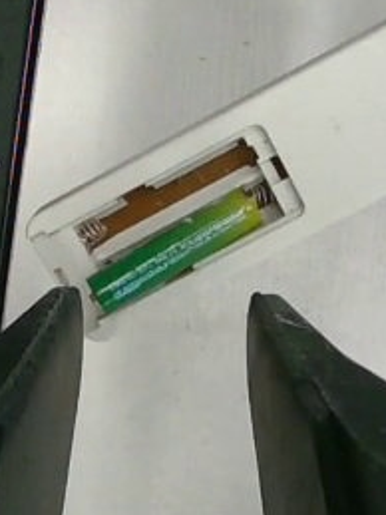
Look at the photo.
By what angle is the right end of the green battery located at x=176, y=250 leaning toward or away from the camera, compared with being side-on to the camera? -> 4 degrees toward.
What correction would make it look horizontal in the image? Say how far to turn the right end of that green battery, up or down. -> Turn it 31 degrees down.
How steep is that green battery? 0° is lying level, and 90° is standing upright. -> 10 degrees.
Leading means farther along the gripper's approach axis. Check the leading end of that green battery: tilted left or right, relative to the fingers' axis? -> Right.
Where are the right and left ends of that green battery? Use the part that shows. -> x=257, y=202 and x=95, y=299
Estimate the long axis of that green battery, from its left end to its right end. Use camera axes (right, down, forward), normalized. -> [0.86, -0.51, -0.05]
